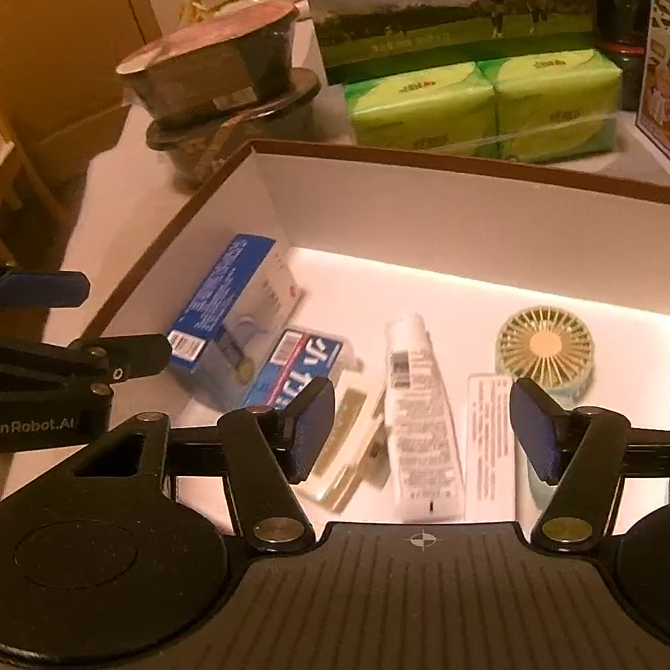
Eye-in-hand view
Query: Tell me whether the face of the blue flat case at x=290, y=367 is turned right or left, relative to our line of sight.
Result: left
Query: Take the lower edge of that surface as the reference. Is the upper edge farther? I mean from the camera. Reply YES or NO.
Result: YES
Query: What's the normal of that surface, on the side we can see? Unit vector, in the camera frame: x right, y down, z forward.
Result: x=-0.26, y=-0.58, z=-0.77
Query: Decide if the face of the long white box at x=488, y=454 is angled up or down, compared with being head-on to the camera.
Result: up
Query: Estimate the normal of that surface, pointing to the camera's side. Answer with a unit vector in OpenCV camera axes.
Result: x=-0.27, y=-0.57, z=-0.77
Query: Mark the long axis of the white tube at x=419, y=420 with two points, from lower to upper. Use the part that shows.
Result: x=438, y=523 and x=402, y=315
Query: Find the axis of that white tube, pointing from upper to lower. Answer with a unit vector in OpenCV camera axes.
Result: x=0.07, y=0.87, z=-0.48
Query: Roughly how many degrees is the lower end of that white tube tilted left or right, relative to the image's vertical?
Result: 10° right
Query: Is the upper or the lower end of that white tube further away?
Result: the upper end
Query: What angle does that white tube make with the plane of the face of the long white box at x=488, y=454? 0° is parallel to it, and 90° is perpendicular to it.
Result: 9°
